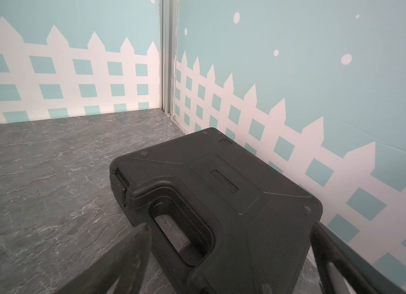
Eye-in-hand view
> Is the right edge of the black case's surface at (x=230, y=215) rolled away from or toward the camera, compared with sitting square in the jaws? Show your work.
Normal (right, down, forward): (0.13, -0.82, -0.56)
Line between the fingertips: (0.98, 0.01, -0.17)
Result: Away.
